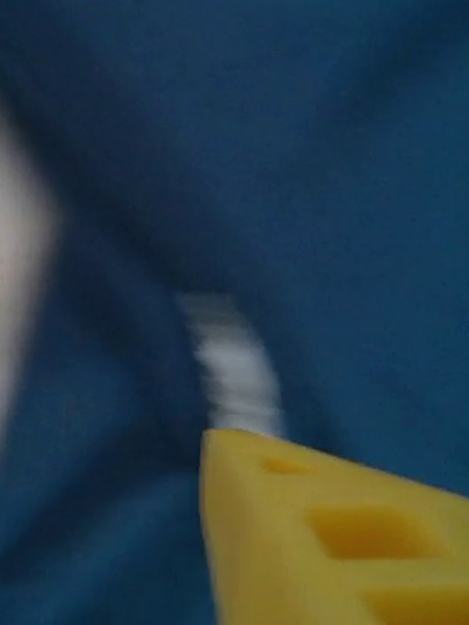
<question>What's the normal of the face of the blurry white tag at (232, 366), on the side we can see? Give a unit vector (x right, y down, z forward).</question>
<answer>x=0.53, y=0.06, z=-0.85</answer>
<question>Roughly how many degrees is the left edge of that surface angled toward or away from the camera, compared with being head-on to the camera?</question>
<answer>Toward by 32°</answer>
